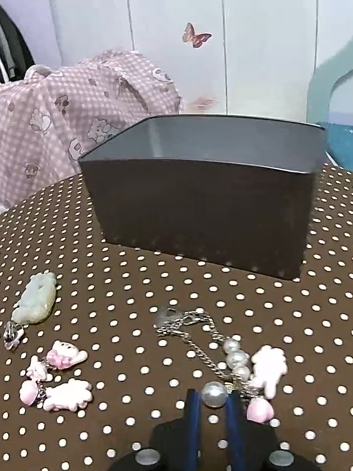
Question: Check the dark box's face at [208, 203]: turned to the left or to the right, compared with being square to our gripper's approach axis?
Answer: left

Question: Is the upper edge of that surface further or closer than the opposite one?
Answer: closer

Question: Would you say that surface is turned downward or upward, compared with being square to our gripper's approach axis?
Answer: down

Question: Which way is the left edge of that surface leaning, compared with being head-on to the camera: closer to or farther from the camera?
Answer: farther

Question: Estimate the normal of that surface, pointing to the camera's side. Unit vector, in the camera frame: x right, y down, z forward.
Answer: [-0.45, 0.58, -0.68]

